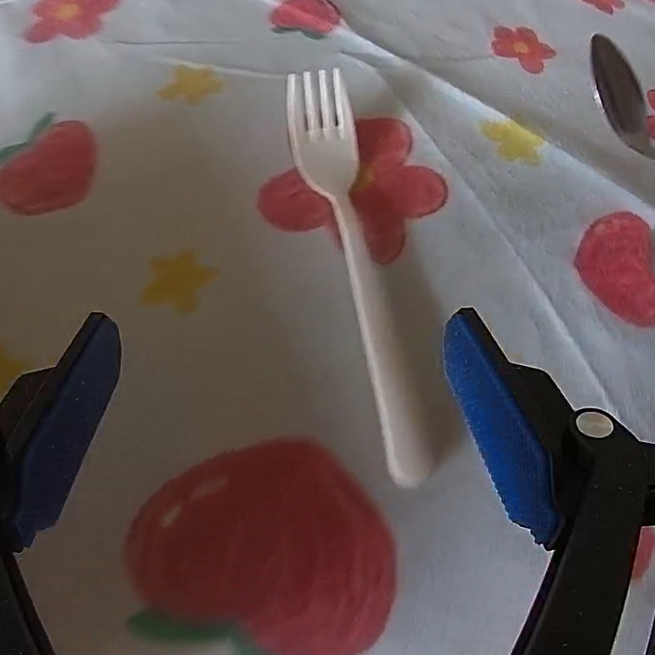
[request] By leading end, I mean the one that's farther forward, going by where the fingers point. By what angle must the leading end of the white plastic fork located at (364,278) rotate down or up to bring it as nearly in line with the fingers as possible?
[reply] turn it 43° down
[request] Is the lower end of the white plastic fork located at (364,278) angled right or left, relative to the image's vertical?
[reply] right
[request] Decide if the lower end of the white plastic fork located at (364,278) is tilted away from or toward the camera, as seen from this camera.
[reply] toward the camera
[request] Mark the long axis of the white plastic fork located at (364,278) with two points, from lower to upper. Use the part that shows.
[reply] (419,486) and (303,70)
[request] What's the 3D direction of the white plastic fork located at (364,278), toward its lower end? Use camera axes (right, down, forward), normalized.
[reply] (0.23, 0.94, -0.26)
